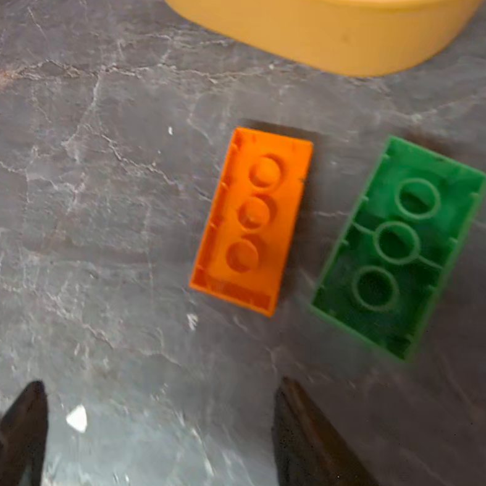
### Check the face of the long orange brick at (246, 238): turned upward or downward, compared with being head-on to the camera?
Upward.

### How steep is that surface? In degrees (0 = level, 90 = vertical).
3 degrees.

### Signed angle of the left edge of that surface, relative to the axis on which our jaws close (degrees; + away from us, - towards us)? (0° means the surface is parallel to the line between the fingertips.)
19

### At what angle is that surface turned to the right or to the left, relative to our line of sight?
To the left by 7 degrees.

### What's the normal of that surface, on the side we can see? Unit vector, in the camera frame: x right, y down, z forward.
[-0.13, -0.21, -0.97]

